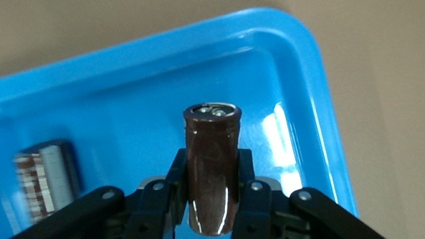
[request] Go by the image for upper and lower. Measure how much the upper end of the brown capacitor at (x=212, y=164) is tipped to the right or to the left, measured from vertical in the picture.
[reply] 0°
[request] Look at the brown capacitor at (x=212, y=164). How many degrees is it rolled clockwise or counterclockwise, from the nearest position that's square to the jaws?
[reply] CW by 2°
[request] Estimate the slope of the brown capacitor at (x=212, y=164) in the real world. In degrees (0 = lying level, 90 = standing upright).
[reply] 1°
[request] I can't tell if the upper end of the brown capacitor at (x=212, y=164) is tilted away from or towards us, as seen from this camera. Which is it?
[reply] towards
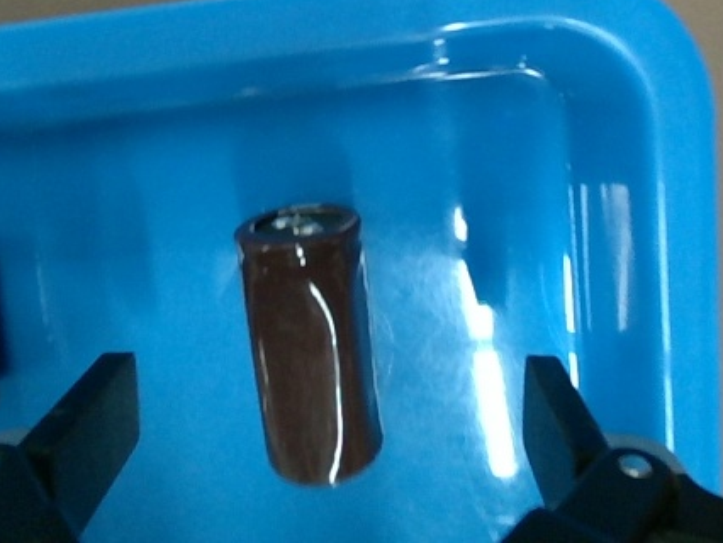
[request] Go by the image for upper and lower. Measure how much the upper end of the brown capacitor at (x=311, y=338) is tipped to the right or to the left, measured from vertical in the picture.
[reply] left by 5°
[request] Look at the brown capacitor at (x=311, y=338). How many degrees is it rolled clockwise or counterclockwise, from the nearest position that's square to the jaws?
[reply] CCW by 2°
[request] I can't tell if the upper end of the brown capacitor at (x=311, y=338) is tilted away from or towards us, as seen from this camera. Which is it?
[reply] towards
